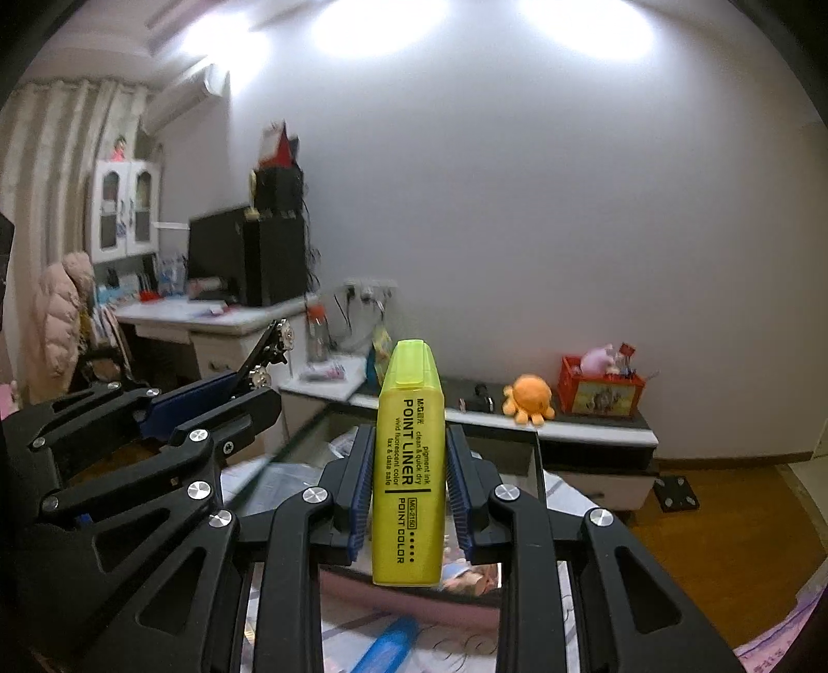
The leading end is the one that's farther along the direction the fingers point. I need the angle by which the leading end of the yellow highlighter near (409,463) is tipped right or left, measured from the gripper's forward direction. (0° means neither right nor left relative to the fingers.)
2° right
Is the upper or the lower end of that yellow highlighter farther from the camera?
Upper
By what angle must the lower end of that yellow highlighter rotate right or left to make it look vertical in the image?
Turn it 1° right
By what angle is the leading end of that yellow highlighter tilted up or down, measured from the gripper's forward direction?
32° up
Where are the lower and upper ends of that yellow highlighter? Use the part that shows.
(406,586) and (412,339)
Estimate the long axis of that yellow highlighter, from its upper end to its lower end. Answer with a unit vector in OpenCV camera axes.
(-0.01, 0.69, -0.73)
